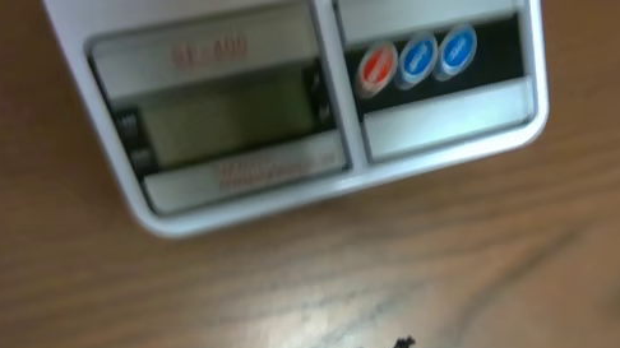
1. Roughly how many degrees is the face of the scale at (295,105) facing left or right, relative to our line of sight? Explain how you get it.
Normal (right, down, forward): [0.07, 0.14, -0.99]
Result: 2° right.
